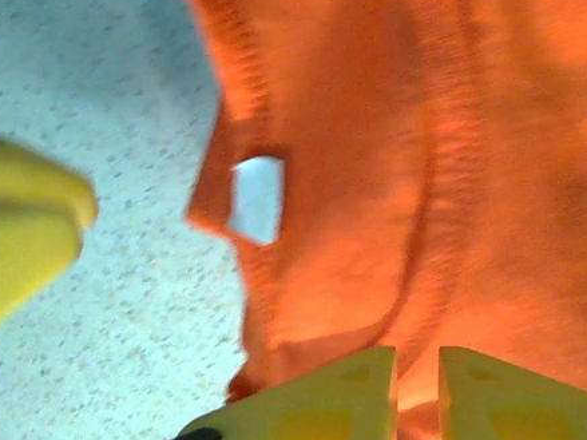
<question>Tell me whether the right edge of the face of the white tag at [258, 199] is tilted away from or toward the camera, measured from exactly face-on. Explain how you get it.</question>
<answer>Normal (right, down, forward): x=-0.58, y=0.13, z=-0.80
Result: toward</answer>
